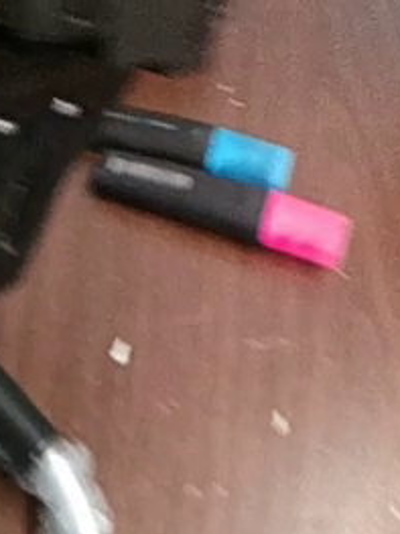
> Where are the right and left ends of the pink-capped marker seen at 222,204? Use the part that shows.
348,246 and 93,171
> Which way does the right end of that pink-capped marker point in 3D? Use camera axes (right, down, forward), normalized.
x=0.96, y=0.28, z=-0.09
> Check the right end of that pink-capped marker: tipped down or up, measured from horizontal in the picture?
down
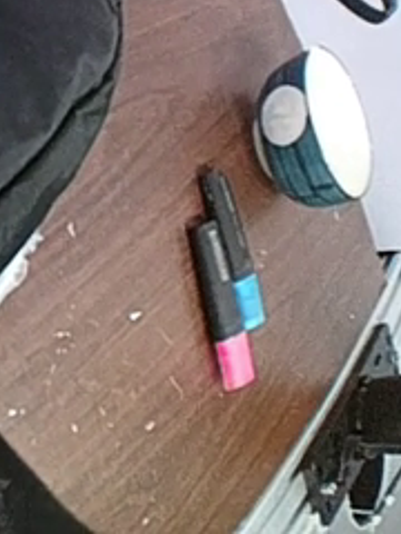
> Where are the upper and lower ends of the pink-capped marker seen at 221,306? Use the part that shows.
200,224 and 240,389
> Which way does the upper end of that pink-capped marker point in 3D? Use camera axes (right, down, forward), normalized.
x=-0.29, y=-0.95, z=-0.11
